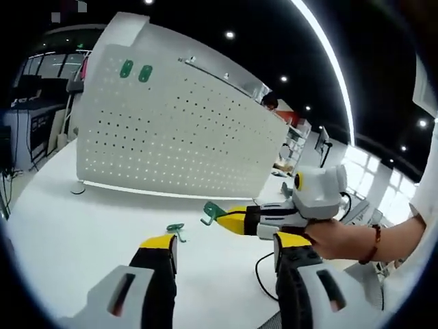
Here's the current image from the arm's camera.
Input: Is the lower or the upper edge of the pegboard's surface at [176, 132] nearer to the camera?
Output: The upper edge.
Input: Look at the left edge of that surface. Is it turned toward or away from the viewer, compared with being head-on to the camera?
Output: Toward the viewer.
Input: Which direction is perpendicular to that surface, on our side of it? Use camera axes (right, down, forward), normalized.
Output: x=0.47, y=0.40, z=-0.79
